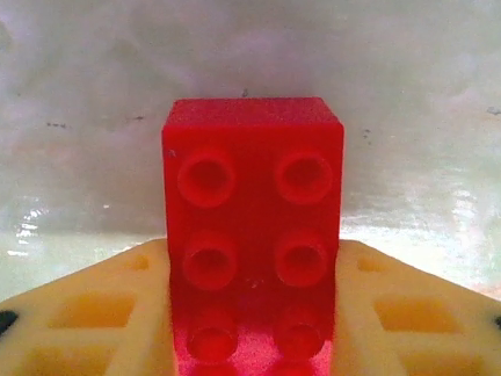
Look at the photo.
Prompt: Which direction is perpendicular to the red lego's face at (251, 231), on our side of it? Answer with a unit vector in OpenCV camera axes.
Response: [0.03, 0.36, -0.93]

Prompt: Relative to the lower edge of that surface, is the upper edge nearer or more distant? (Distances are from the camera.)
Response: nearer

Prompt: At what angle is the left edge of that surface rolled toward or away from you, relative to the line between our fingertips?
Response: toward by 2 degrees

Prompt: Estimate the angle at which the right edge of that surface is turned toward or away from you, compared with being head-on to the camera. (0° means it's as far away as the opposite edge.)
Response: away by 2 degrees

